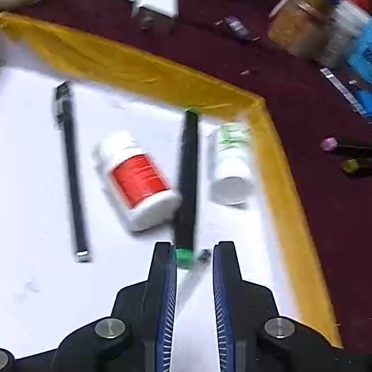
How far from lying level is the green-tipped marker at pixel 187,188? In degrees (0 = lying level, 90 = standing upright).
2 degrees
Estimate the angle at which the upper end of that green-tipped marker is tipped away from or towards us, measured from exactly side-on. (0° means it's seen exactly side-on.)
Away from us by 42 degrees
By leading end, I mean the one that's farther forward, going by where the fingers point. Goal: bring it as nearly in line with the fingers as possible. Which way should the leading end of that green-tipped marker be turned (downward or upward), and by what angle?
Turn it downward by 29 degrees
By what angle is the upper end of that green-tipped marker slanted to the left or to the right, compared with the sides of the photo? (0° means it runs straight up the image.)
To the right by 3 degrees
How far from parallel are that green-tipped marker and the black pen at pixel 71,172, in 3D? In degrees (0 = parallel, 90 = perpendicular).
20 degrees
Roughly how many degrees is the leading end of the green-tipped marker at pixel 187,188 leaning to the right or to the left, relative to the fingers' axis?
To the right by 2 degrees
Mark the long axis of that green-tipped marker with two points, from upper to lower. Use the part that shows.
191,110 and 183,266
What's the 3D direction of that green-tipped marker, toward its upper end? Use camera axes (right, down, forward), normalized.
x=0.04, y=-0.76, z=0.65
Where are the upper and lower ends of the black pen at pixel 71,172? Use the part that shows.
62,81 and 85,262
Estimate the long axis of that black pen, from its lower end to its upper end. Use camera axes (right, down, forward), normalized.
x=-0.28, y=-0.80, z=0.53
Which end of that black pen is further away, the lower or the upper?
The upper end
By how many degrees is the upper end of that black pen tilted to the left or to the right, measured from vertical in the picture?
To the left by 7 degrees
